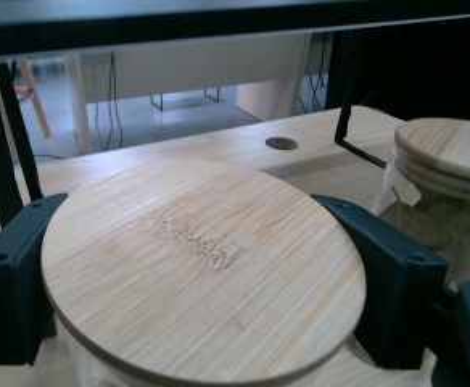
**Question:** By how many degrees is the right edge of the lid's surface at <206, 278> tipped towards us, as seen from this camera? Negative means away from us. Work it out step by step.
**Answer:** Normal (right, down, forward): (0.14, -0.83, -0.54)
Result: -9

